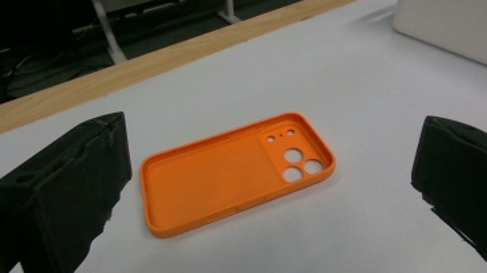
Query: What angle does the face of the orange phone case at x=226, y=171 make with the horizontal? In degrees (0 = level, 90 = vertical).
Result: 2 degrees
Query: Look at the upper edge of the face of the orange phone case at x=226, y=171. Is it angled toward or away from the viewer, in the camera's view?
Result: Away
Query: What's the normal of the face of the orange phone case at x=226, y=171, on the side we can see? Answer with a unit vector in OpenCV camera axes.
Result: (-0.07, -0.67, -0.74)
